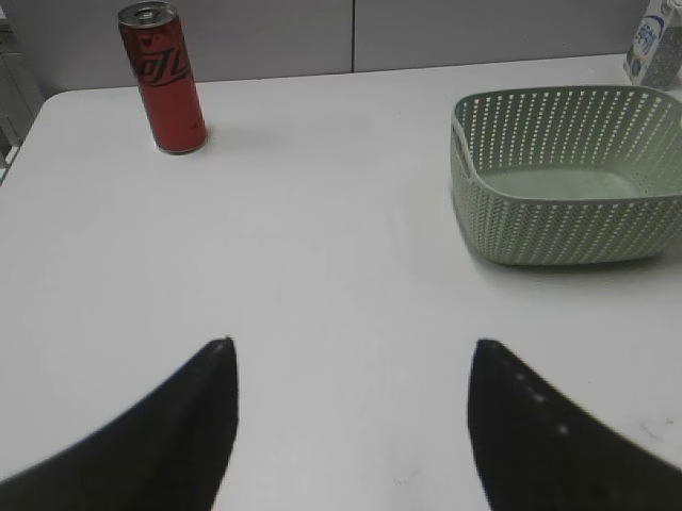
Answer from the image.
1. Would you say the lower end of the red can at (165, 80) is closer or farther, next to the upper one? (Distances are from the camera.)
farther
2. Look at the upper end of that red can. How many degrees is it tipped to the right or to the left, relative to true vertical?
2 degrees left
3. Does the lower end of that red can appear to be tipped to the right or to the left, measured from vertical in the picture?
right
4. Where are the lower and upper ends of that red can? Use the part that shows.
(184, 151) and (144, 2)
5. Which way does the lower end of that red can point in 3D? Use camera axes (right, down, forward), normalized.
x=0.00, y=0.68, z=0.74
